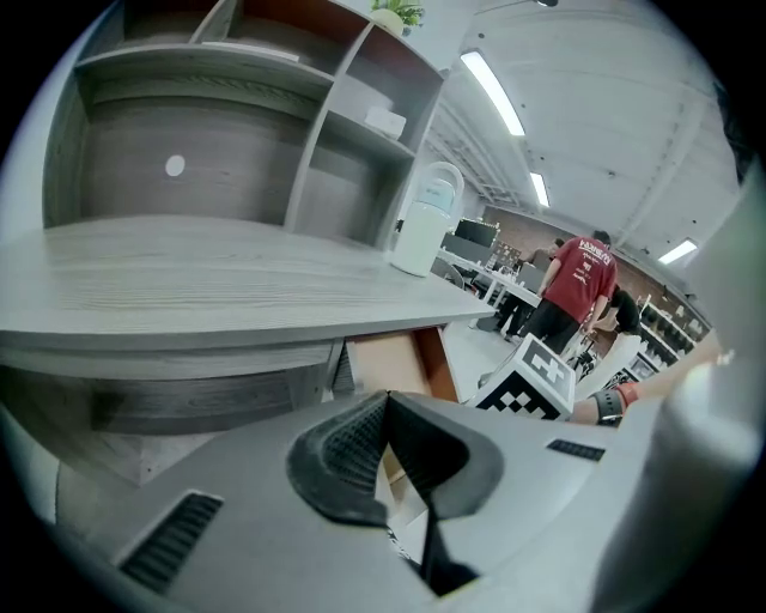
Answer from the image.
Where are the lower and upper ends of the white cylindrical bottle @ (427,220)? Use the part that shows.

(406,271) and (450,164)

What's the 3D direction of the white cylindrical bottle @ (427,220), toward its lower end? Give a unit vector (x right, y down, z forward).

(-0.36, 0.87, 0.33)

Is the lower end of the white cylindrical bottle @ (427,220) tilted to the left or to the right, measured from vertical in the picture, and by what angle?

Left by 22°

